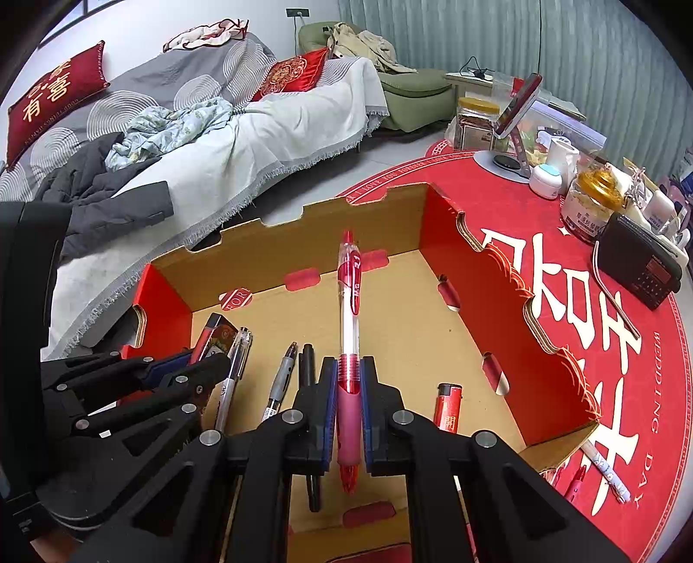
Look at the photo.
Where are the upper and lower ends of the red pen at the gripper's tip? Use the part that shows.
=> x=348, y=230 and x=350, y=493
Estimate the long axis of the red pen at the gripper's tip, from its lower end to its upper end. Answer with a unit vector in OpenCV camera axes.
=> (0.00, -0.88, 0.48)
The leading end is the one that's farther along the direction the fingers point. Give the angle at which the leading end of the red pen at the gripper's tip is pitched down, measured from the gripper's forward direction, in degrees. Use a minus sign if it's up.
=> -49
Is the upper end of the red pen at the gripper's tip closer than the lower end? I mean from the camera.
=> No.
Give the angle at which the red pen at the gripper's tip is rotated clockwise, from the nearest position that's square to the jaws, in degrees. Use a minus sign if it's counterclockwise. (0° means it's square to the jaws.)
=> -1
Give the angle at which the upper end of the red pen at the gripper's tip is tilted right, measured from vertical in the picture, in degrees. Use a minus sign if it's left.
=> 0
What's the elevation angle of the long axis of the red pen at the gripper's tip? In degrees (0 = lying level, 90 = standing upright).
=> 12°.
